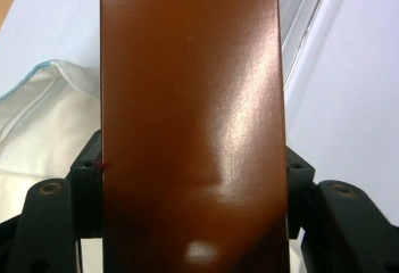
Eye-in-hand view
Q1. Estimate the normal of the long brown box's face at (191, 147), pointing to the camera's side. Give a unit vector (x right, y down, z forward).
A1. [0.13, -0.05, -0.99]

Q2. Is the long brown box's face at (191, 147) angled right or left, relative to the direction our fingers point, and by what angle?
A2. Left by 2 deg

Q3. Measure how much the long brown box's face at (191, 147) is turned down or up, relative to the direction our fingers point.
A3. Up by 20 deg

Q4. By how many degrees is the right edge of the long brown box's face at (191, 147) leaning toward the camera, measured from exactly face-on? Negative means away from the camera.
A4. -6

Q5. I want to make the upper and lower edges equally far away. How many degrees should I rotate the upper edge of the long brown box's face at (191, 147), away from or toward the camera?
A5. 0 deg

